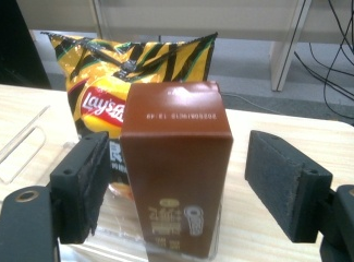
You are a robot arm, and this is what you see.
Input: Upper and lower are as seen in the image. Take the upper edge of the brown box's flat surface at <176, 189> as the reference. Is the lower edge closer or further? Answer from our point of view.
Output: Further.
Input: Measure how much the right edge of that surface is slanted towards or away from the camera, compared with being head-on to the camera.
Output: 4 deg towards the camera.
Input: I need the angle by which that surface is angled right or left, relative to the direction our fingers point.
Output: 6 deg left.
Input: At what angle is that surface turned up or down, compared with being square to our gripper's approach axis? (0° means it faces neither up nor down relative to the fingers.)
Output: 24 deg down.
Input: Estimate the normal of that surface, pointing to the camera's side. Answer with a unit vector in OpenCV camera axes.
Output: (-0.03, 0.67, -0.74)
